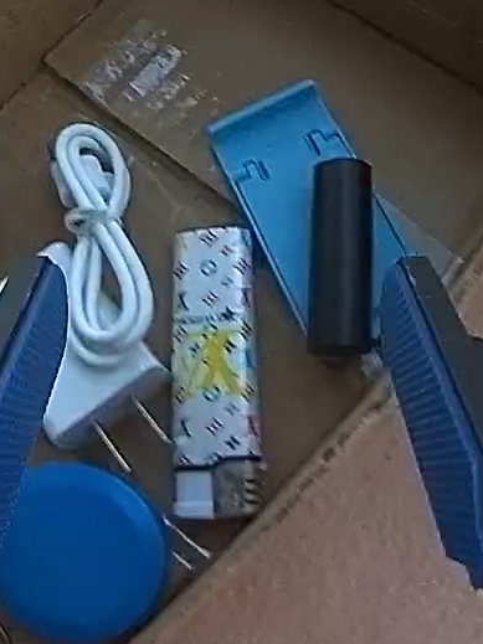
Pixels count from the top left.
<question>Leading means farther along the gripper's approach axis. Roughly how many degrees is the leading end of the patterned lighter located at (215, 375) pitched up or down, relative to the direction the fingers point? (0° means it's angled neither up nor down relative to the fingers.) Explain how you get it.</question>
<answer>Ends: upper (212, 227); lower (219, 521)
Axis, lower to upper (right, down, forward): [-0.03, -0.97, 0.23]
Fingers: [-0.03, -0.55, 0.84]
Result: up by 43 deg</answer>
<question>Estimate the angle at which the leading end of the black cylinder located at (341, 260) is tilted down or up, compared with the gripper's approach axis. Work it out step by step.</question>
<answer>Ends: upper (343, 156); lower (337, 362)
Axis, lower to upper (right, down, forward): [0.06, -0.99, 0.13]
Fingers: [-0.03, -0.55, 0.84]
Result: up by 49 deg</answer>
